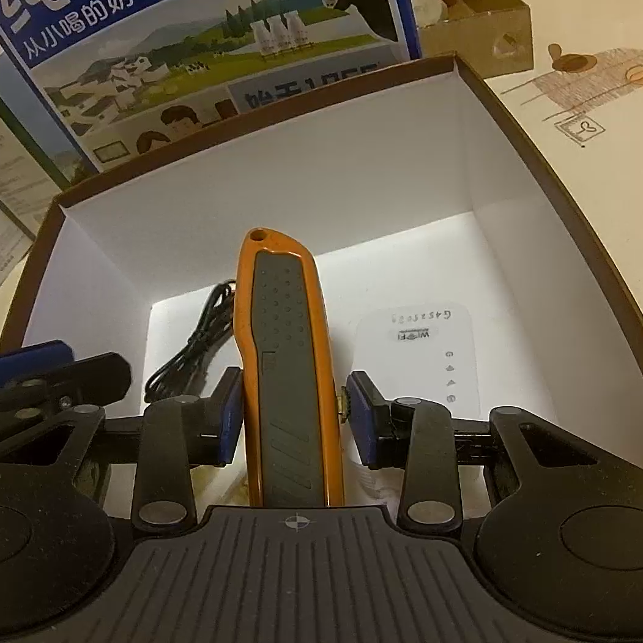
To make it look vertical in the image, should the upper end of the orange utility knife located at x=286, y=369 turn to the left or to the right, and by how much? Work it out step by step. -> Ends: upper x=273, y=227; lower x=300, y=511
Result: Turn it 5 degrees right.
